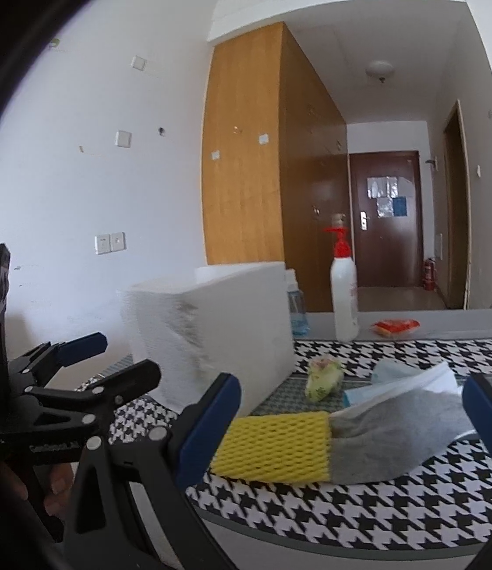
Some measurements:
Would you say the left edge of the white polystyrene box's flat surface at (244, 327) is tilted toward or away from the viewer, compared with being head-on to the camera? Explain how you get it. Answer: Normal (right, down, forward): (0.76, 0.01, -0.66)
Result: toward the viewer
